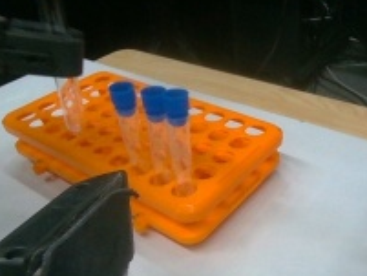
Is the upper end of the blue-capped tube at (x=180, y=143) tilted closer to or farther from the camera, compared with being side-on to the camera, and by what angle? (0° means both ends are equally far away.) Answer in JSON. {"direction": "closer", "degrees": 34}
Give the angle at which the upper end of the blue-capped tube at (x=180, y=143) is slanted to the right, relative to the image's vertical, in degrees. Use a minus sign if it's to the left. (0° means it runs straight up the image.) -5
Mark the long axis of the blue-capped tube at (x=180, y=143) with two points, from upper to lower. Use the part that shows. (x=174, y=88) and (x=185, y=196)
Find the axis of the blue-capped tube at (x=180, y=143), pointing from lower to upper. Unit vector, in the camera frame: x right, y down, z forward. (-0.07, -0.84, -0.54)
